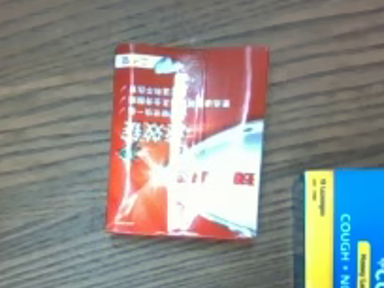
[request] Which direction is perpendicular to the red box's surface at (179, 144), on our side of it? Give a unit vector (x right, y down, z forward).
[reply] (0.05, -0.18, -0.98)
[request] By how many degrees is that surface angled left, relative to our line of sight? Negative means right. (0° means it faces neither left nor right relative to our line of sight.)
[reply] -2
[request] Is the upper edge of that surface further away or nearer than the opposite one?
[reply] Further away
